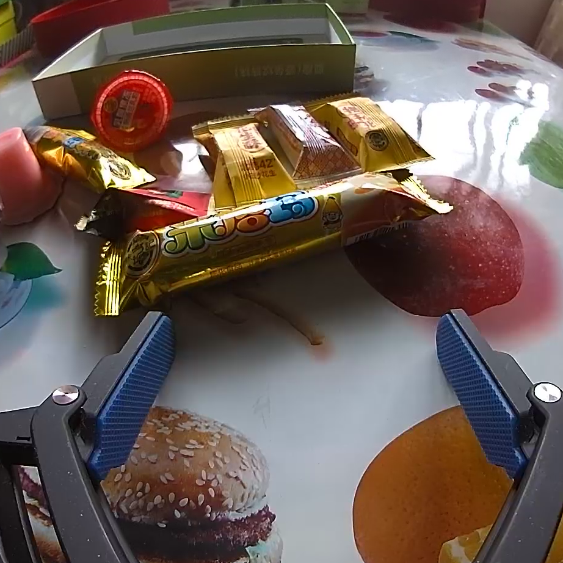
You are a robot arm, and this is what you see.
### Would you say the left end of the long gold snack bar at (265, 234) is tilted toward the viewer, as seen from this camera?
yes

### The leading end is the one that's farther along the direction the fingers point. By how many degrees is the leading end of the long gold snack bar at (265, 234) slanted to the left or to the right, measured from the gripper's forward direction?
73° right

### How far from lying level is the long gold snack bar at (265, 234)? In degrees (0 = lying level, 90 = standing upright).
2°

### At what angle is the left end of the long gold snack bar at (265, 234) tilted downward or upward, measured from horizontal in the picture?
16° down

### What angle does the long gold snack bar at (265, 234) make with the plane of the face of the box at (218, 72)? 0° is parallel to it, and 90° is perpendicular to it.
16°

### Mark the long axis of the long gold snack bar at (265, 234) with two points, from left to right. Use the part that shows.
(87, 285) and (444, 182)

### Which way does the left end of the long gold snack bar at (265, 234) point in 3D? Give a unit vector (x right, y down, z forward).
[-0.95, 0.30, -0.12]

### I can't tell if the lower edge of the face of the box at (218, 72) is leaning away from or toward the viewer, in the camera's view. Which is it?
away

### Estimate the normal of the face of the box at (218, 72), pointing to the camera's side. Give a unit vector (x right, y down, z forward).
[0.03, 0.80, -0.60]

